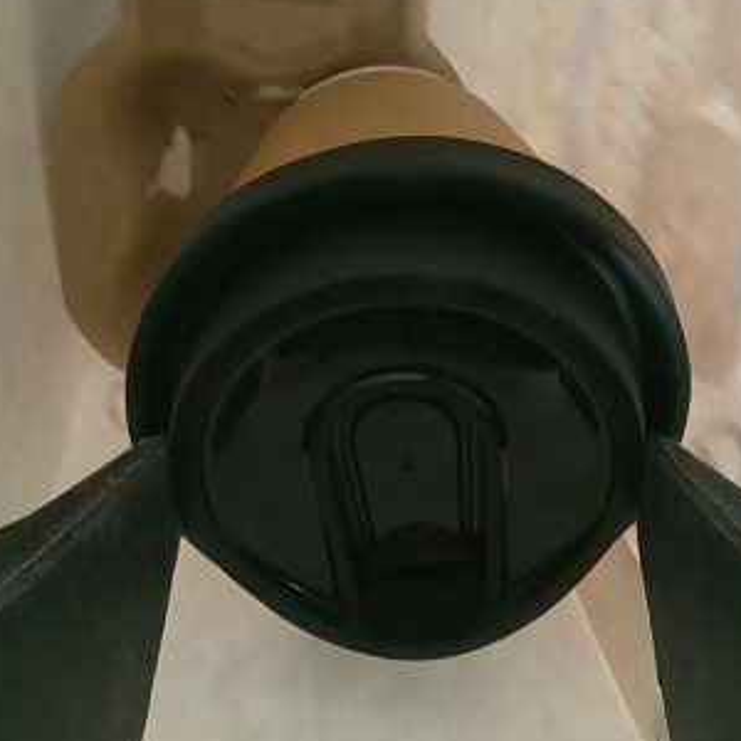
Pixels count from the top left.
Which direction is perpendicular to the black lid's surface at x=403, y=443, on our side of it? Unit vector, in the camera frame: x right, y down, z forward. x=-0.03, y=0.50, z=-0.87
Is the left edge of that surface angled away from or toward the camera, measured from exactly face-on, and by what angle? 0 degrees
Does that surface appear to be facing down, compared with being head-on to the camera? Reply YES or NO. YES
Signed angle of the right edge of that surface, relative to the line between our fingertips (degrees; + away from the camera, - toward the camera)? 1
